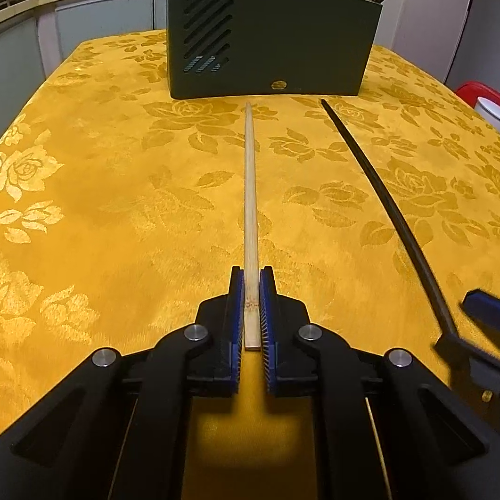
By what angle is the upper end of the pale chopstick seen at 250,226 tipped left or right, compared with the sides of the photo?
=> 1 deg left
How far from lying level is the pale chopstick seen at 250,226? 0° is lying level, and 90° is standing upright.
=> 1 deg
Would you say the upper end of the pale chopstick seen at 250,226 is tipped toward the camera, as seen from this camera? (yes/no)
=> no
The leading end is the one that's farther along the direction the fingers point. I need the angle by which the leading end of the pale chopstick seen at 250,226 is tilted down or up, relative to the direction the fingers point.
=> 31 deg up
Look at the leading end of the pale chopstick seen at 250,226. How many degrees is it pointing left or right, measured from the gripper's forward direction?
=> 0 deg
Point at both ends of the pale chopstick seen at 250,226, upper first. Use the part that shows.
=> 248,102 and 252,349
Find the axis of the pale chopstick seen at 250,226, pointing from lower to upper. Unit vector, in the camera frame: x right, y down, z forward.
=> x=-0.01, y=-0.81, z=0.58
